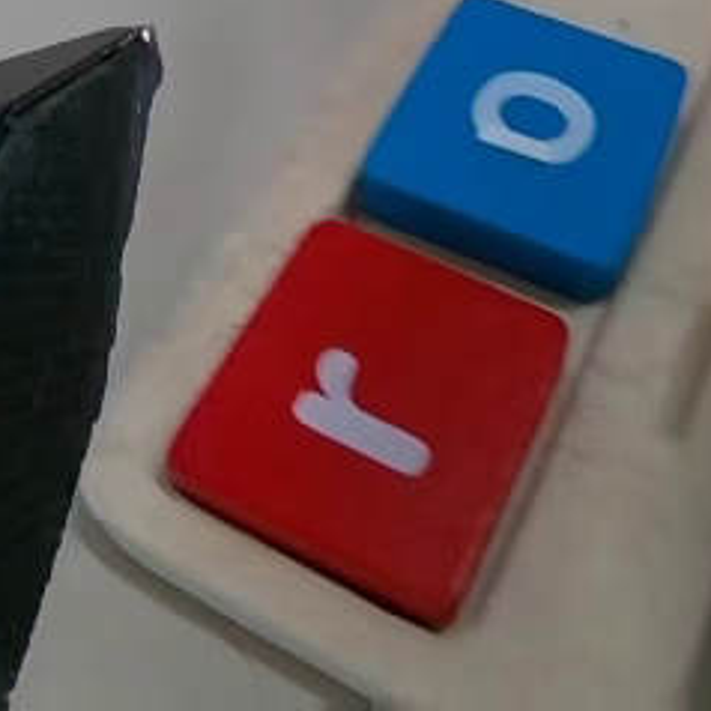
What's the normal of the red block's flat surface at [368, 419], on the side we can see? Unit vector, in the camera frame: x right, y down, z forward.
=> [-0.03, -0.44, -0.90]
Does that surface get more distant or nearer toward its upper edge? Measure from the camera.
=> more distant
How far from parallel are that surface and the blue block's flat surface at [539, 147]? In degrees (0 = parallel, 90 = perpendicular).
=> 2°
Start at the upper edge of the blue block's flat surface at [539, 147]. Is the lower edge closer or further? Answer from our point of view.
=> closer
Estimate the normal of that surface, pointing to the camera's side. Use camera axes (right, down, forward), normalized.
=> [-0.06, -0.42, -0.91]
